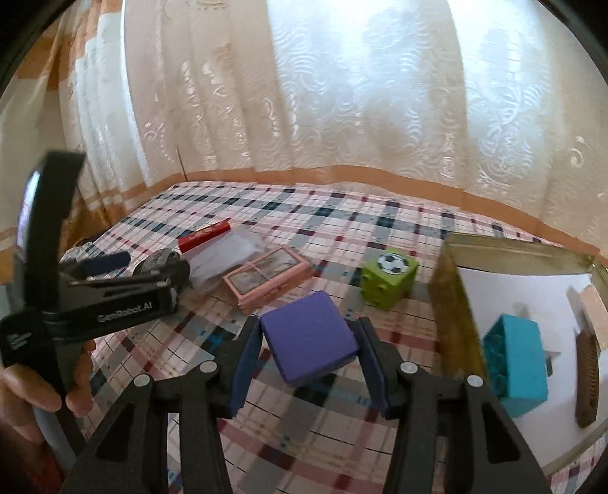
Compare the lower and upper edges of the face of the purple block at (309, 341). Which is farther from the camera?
upper
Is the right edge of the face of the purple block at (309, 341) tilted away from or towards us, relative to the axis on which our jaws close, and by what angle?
towards by 4°
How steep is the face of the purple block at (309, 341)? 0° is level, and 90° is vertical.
8°
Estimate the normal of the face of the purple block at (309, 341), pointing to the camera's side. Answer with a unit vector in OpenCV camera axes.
x=-0.08, y=-0.72, z=-0.69
